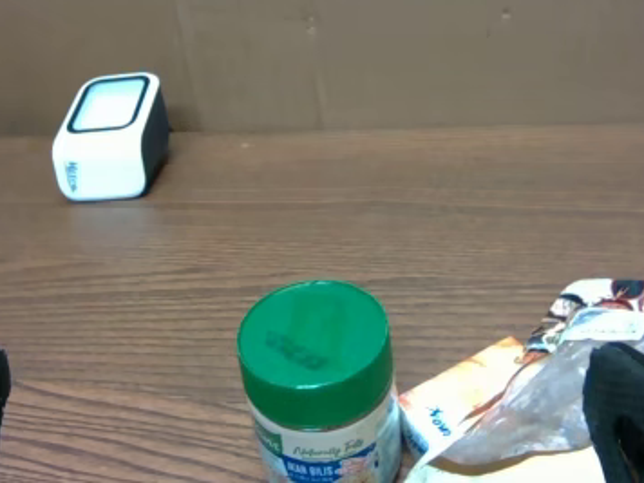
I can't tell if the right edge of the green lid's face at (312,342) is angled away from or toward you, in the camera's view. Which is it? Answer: Toward
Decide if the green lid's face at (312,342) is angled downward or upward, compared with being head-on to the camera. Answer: Up
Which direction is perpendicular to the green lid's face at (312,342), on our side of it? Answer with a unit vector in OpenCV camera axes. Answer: [-0.15, -0.80, -0.58]
